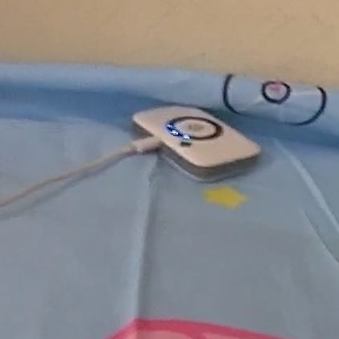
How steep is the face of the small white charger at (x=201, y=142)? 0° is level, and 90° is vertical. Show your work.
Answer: Normal (right, down, forward): [0.10, -0.83, -0.55]
Up: [0.10, -0.86, -0.50]
Result: 3 deg
